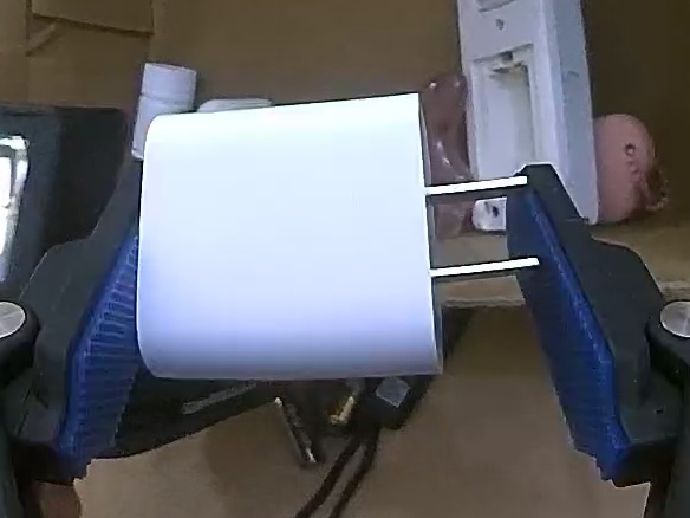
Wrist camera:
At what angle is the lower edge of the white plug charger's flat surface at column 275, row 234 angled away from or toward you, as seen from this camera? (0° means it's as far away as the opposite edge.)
toward by 7 degrees
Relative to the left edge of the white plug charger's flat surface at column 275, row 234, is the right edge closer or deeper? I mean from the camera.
closer
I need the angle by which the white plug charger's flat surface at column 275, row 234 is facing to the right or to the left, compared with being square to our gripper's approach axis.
left by 7 degrees
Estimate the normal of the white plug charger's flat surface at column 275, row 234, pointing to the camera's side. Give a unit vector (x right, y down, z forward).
x=-0.09, y=-0.08, z=-0.99
